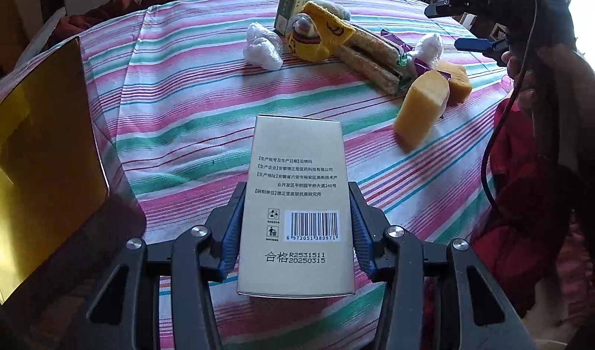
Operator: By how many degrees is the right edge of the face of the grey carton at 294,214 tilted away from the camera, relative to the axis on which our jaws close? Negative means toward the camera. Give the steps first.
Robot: Normal (right, down, forward): [0.10, -0.44, -0.89]
Line between the fingertips: [1.00, 0.00, 0.02]
Result: 4
